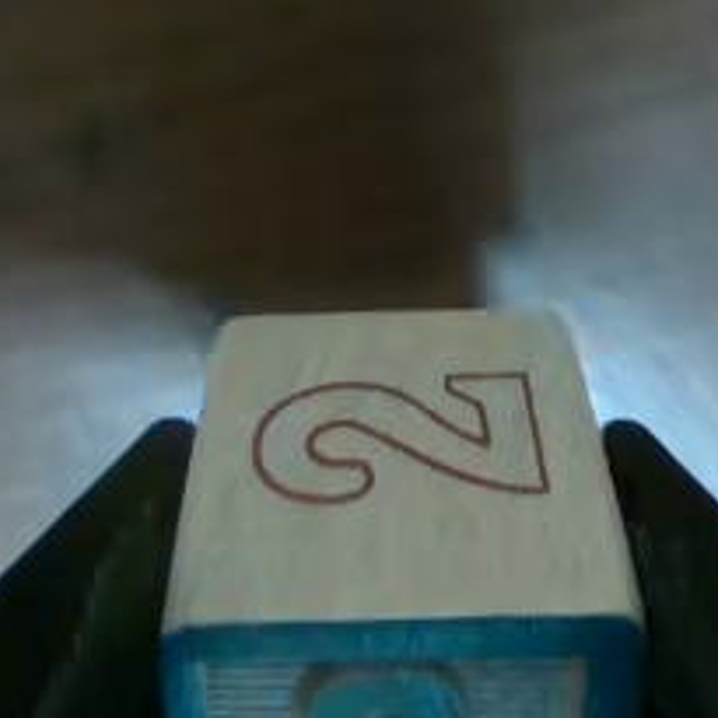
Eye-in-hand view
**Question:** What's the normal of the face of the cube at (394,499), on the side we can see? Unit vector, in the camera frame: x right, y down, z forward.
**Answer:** (0.00, -0.73, -0.68)

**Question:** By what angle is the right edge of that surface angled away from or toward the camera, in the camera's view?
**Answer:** Away from the camera by 1 degree.

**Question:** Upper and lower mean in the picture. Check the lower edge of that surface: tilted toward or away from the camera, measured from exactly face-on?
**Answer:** Toward the camera.

